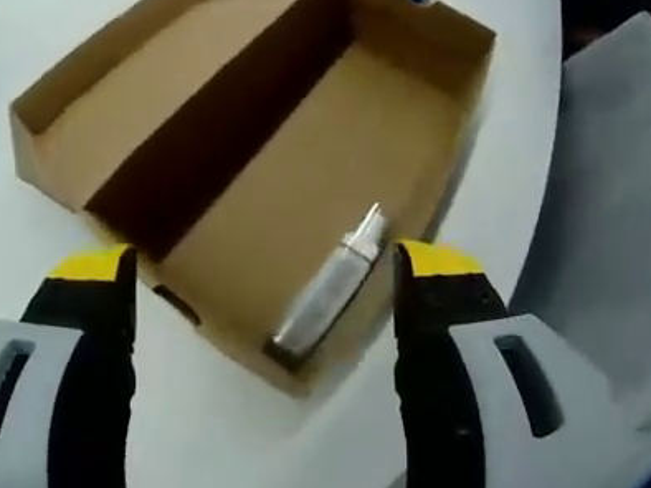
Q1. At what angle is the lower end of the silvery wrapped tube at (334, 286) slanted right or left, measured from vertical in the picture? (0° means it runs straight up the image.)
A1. left by 35 deg

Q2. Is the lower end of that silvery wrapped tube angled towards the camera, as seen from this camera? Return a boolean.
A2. true

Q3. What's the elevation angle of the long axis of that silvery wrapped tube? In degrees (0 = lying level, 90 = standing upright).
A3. 4 deg

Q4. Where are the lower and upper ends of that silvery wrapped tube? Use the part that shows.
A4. (276, 360) and (384, 207)

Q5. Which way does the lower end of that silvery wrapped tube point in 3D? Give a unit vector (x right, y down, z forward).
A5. (-0.54, 0.78, -0.31)

